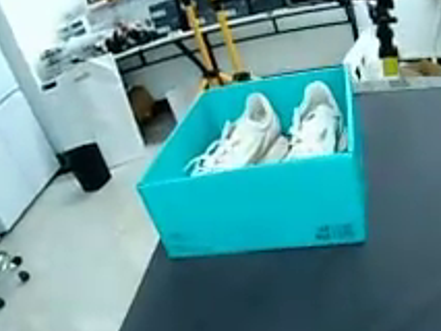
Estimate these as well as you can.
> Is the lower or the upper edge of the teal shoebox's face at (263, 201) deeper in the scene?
lower
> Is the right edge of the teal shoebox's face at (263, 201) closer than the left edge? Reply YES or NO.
YES
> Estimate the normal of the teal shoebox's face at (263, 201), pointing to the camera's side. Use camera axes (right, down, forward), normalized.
[-0.22, 0.52, -0.83]
